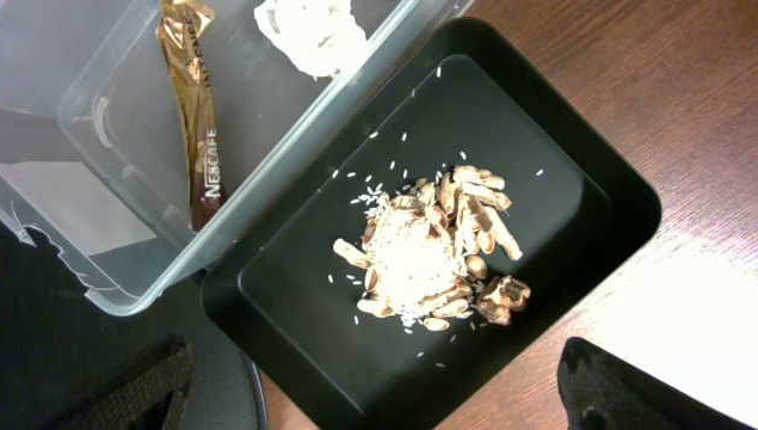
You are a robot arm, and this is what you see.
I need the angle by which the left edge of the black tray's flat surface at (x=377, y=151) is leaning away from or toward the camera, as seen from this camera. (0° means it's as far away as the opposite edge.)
5 degrees away from the camera
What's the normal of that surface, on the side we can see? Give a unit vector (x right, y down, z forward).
[-0.09, 0.09, -0.99]
